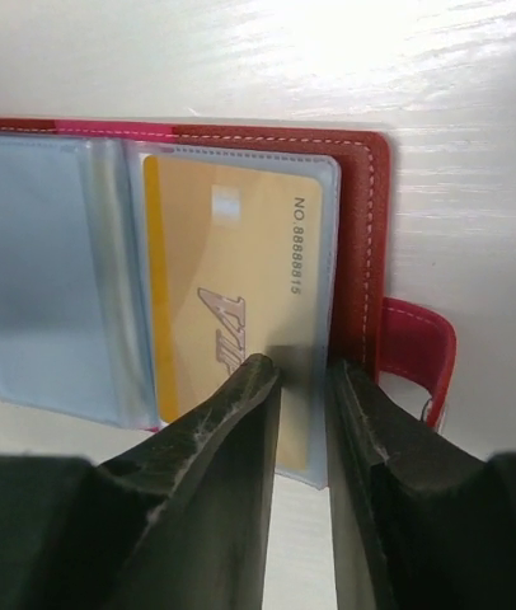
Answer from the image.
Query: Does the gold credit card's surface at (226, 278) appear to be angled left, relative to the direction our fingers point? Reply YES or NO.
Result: YES
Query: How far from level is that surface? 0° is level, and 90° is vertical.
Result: 4°
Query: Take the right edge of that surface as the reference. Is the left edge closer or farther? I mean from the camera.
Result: Farther
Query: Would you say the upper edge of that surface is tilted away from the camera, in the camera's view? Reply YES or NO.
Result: NO
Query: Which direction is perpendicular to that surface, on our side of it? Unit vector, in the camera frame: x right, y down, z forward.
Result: [-0.51, 0.33, -0.80]
